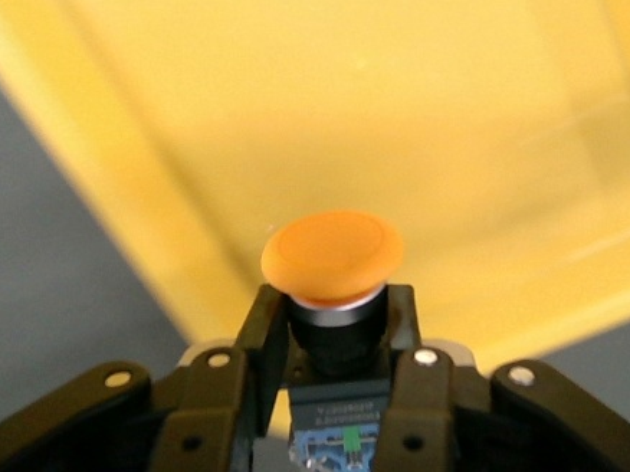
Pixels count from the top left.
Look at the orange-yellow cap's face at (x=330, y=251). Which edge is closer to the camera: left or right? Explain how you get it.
Normal (right, down, forward): (-0.14, -0.79, -0.60)
Result: Right.
